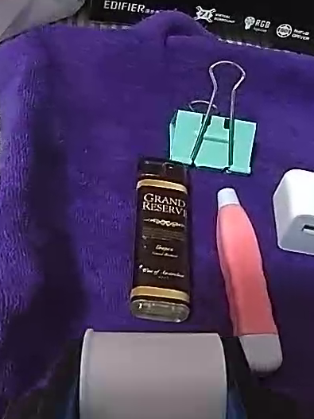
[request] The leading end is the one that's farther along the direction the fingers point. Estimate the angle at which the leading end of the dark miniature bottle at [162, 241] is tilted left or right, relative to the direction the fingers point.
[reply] 2 deg right.
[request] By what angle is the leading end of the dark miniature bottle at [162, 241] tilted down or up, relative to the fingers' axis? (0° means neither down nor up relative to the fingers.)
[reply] 37 deg up.
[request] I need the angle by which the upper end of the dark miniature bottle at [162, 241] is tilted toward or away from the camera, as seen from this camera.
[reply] 37 deg away.
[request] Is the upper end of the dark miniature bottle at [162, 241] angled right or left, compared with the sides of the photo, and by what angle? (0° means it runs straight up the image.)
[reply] 1 deg right.
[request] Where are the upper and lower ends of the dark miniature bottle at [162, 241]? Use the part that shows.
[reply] [163, 160] and [161, 322]
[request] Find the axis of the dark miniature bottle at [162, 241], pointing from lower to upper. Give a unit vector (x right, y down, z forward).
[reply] [0.02, -0.77, 0.64]
